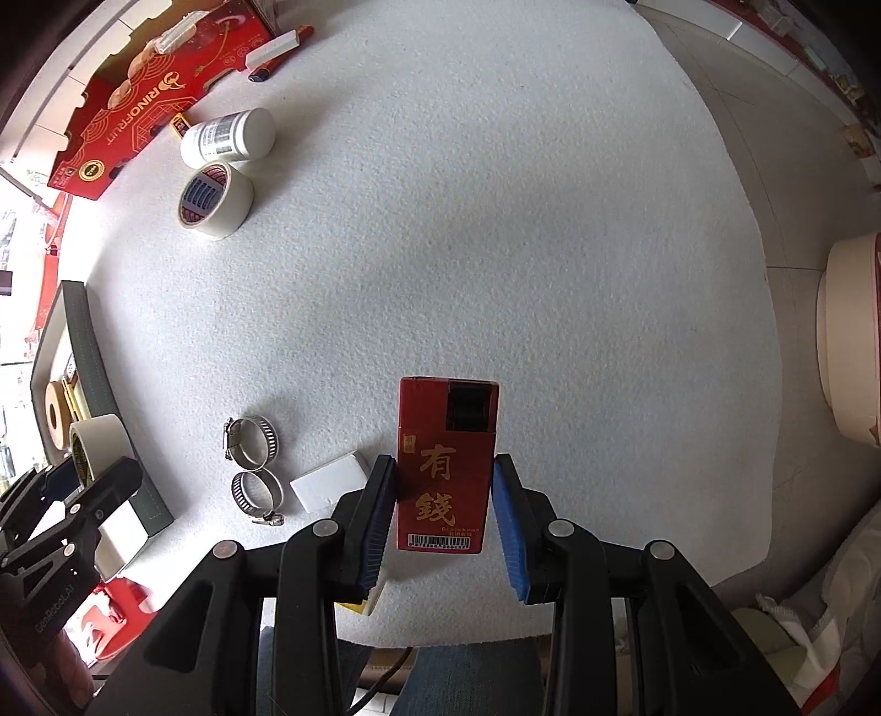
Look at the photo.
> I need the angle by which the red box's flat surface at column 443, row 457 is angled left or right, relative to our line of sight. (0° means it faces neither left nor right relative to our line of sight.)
0°
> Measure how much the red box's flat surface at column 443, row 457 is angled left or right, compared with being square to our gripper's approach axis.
0°
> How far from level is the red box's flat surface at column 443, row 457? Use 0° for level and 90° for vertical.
3°
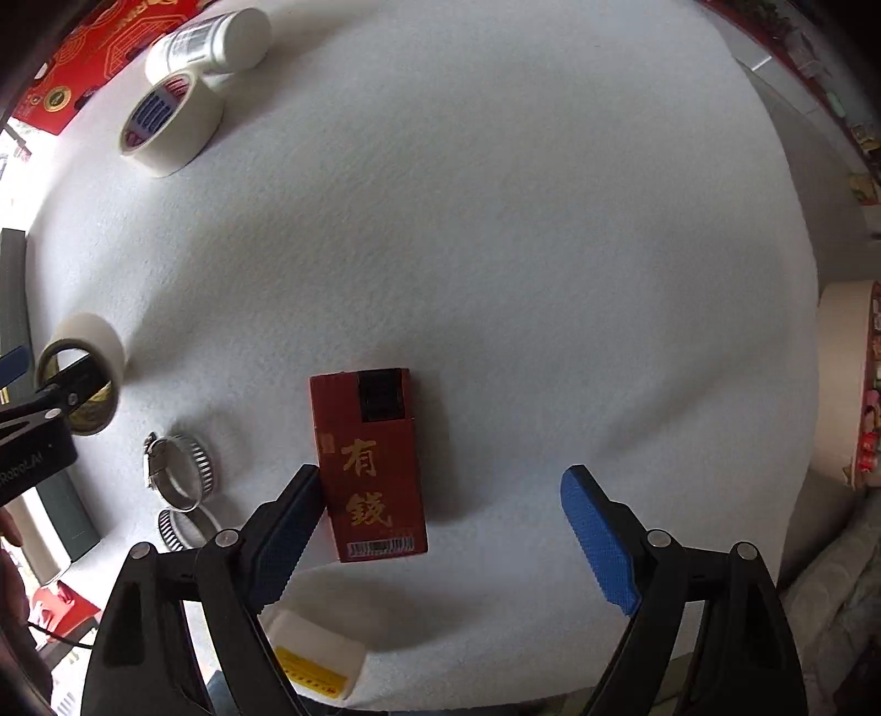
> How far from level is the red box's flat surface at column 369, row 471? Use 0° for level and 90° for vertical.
9°
